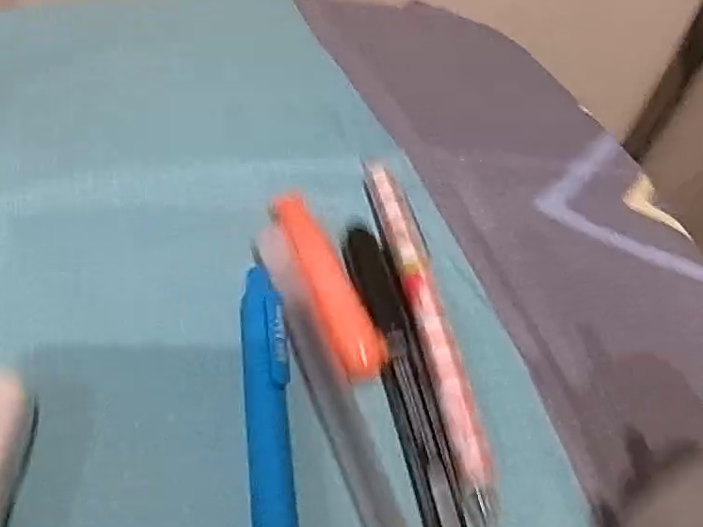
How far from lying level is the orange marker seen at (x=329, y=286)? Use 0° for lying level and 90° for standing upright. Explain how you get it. Ends: upper (x=286, y=194); lower (x=370, y=379)
Axis, lower to upper (right, down, forward): [-0.36, -0.74, 0.56]
Up: [0.24, -0.68, -0.69]
Result: 2°
